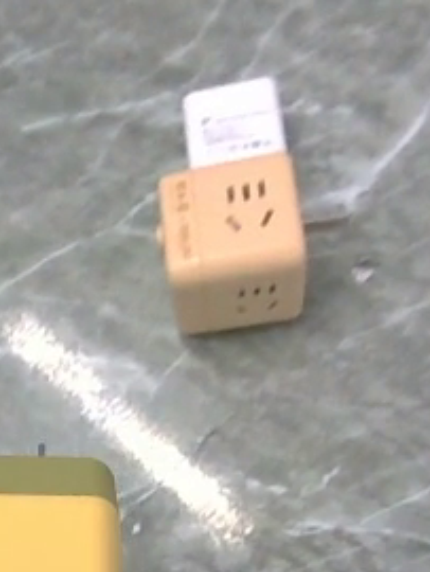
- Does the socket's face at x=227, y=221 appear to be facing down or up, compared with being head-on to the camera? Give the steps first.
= Normal (right, down, forward): (-0.06, -0.48, -0.88)
Result: Up
